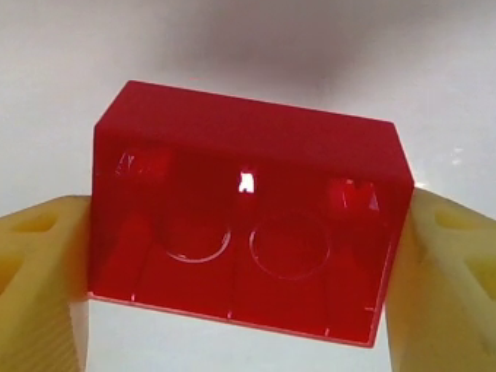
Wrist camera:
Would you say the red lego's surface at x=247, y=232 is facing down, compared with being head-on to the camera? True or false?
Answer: true
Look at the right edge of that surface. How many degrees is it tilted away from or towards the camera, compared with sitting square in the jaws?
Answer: towards by 4 degrees
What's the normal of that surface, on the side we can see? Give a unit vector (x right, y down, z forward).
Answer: [-0.05, 0.46, -0.89]
